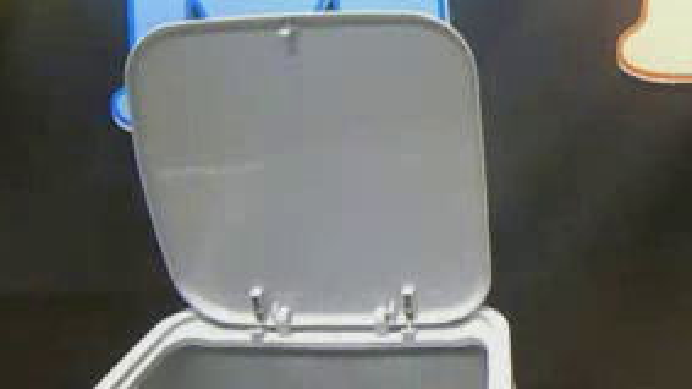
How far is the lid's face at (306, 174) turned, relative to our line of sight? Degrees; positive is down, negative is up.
22
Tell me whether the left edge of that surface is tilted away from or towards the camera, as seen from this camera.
away from the camera
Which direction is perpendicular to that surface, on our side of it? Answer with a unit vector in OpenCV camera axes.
[-0.16, 0.39, -0.91]
